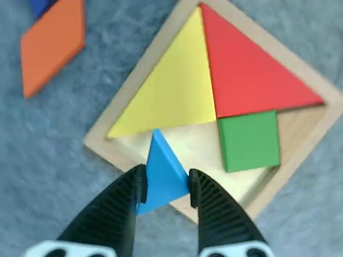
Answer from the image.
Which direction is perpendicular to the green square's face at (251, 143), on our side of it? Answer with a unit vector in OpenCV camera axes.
x=0.01, y=0.15, z=-0.99
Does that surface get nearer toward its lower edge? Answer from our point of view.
No.
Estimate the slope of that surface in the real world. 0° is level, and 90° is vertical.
0 degrees.
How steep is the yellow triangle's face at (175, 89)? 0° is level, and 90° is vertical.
2 degrees.
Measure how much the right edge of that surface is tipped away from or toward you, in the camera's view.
1 degree away.
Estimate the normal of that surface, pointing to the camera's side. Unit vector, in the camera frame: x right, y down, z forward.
x=0.00, y=0.11, z=-0.99
